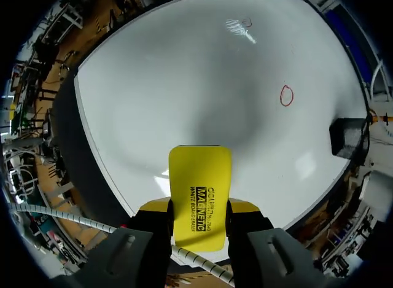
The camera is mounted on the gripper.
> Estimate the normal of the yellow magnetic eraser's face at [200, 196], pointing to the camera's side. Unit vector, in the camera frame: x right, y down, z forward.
(-0.04, -0.01, -1.00)
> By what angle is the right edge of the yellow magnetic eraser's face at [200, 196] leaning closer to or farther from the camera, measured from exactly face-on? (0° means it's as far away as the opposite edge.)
0 degrees
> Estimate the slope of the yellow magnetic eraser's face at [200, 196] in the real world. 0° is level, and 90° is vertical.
7 degrees
